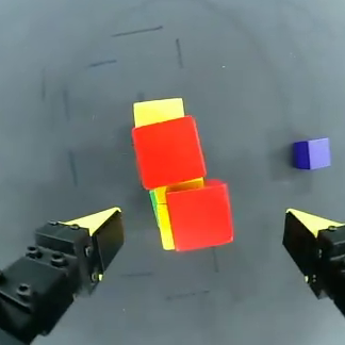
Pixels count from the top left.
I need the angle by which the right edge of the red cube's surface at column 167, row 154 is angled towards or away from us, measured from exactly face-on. 1° away
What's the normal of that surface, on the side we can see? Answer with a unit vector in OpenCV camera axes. x=0.04, y=0.05, z=-1.00
